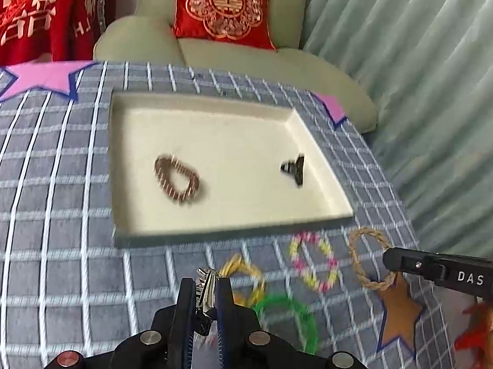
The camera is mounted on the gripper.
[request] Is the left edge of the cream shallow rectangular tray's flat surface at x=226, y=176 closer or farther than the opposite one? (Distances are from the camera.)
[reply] Closer.
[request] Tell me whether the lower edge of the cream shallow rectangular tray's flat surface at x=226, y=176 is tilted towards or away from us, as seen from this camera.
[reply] Towards.
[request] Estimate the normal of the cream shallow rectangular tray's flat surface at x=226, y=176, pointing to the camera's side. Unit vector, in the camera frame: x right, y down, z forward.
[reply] (0.39, -0.60, -0.70)
